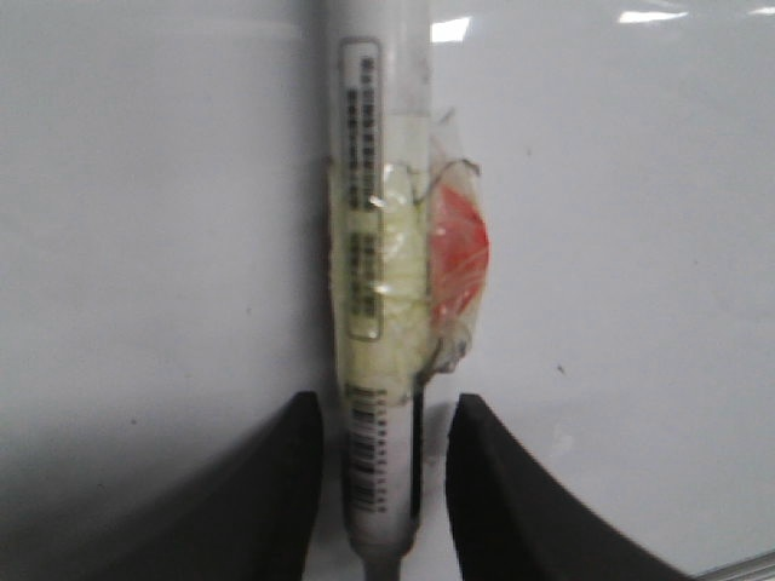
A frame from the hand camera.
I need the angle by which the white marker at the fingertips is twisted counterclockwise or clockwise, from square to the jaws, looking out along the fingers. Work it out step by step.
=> Ends: upper <376, 0>; lower <382, 580>
Axis, lower to upper (right, down, forward): (-0.01, -0.95, -0.32)
Fingers: (-0.01, -0.39, 0.92)
Result: counterclockwise by 3 degrees
